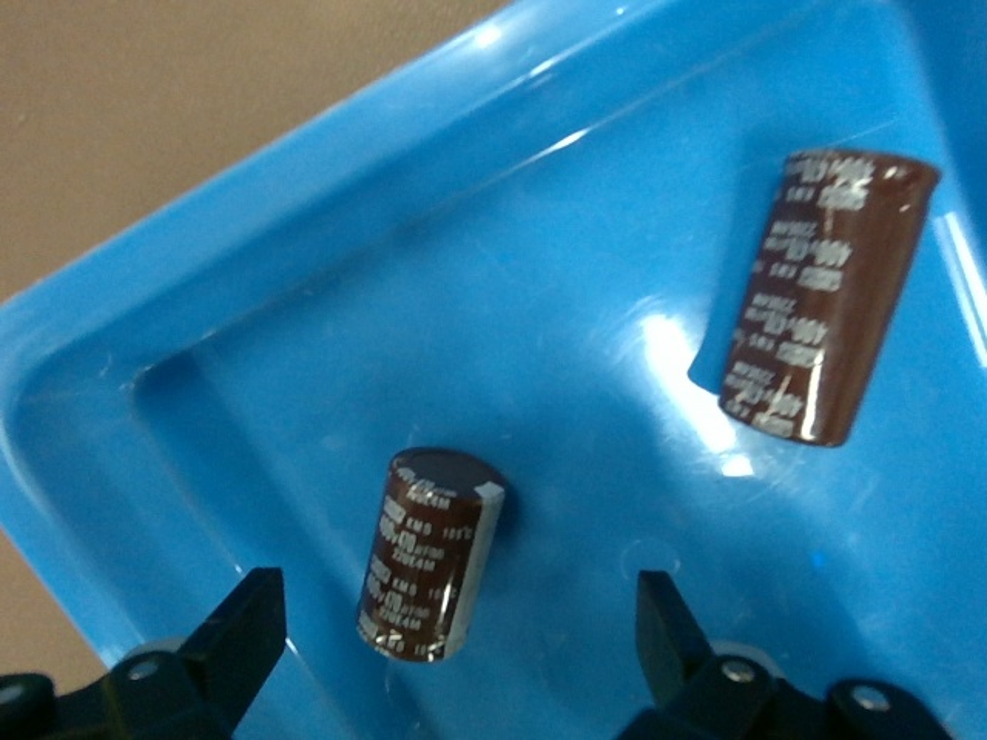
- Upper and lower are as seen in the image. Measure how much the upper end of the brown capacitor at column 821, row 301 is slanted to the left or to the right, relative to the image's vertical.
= 18° right
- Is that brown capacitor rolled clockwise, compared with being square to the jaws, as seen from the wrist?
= Yes
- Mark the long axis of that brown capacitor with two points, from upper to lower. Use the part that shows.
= column 870, row 152 and column 776, row 435
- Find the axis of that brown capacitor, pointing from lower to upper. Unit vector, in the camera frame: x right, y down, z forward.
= [0.19, -0.95, -0.25]
